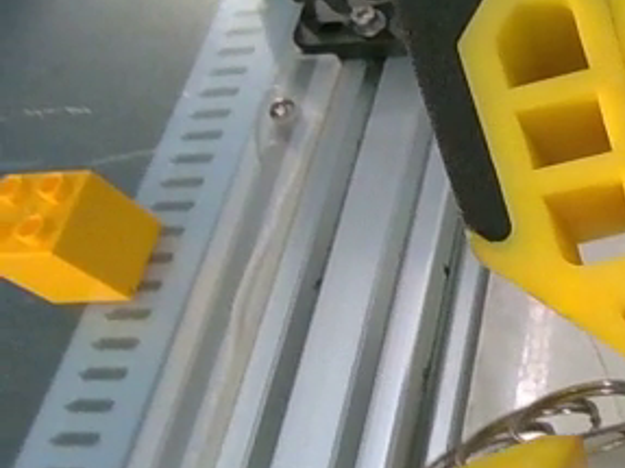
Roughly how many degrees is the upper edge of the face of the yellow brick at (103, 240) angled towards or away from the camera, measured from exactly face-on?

0°

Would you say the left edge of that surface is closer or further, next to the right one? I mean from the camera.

closer

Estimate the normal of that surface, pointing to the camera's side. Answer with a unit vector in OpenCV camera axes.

(0.84, 0.00, -0.55)

